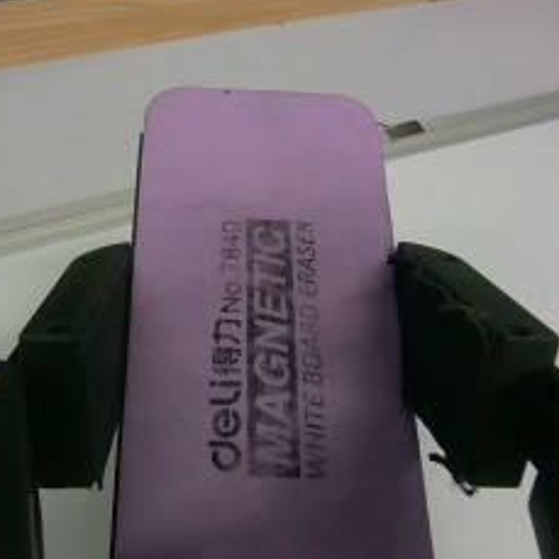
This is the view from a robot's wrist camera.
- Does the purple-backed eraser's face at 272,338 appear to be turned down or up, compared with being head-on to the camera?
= up
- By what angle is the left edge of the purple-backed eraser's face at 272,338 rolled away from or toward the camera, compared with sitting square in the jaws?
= toward the camera by 2 deg
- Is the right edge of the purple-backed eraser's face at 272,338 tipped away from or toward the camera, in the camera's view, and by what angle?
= away from the camera by 9 deg
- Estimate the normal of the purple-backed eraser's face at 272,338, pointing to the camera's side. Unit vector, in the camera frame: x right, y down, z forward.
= x=0.15, y=-0.38, z=-0.91
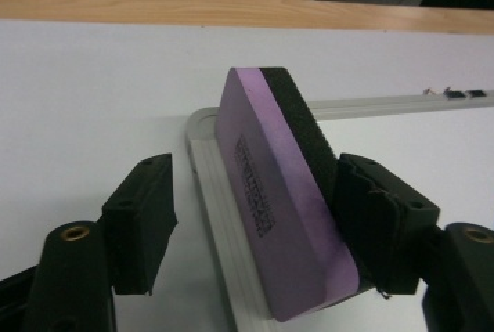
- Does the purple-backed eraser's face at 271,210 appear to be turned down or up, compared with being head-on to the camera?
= down
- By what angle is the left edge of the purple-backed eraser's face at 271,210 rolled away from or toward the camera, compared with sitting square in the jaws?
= away from the camera by 68 deg
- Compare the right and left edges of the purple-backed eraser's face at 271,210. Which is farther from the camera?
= the left edge
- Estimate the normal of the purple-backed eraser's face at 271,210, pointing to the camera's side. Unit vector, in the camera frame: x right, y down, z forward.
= x=-0.90, y=0.09, z=-0.42
